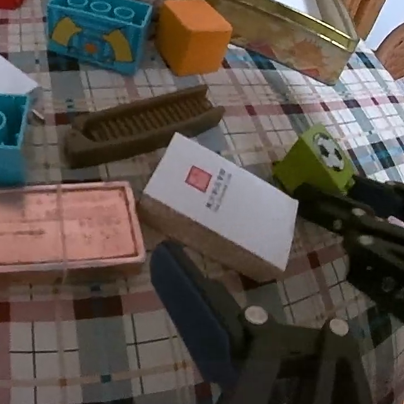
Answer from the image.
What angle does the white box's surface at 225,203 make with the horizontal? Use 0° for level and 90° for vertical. 3 degrees
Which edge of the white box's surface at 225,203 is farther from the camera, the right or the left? Right
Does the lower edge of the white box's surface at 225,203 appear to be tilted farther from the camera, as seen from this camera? No
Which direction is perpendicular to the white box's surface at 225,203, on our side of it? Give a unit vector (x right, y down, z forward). x=0.35, y=-0.46, z=-0.82
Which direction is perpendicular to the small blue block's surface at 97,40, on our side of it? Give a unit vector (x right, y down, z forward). x=-0.17, y=0.82, z=-0.55
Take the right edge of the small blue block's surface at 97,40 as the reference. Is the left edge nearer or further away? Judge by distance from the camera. Further away
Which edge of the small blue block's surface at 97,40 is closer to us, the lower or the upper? Upper
